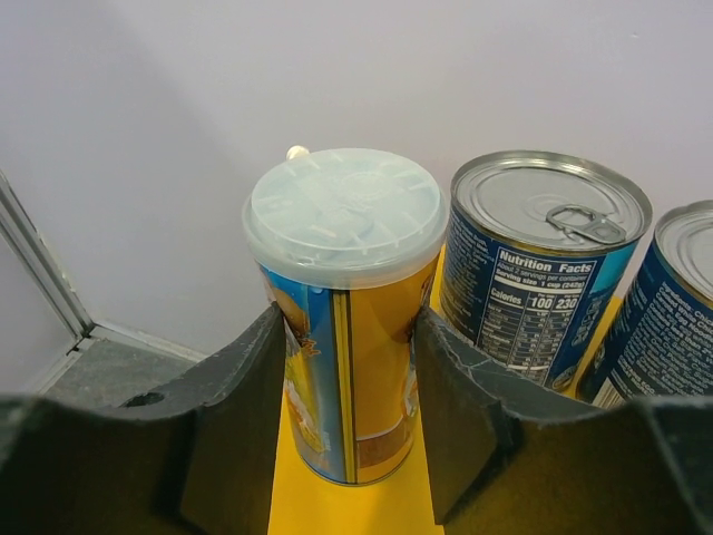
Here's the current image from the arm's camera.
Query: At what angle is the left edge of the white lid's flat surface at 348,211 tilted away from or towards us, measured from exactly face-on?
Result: Away from us by 2 degrees.
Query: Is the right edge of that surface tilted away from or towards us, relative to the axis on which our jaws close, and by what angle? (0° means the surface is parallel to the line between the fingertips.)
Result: Towards us by 1 degree.
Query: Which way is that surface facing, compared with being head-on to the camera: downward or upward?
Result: Upward.
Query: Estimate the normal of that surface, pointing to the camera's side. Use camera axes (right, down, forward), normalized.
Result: (-0.01, -0.71, -0.71)
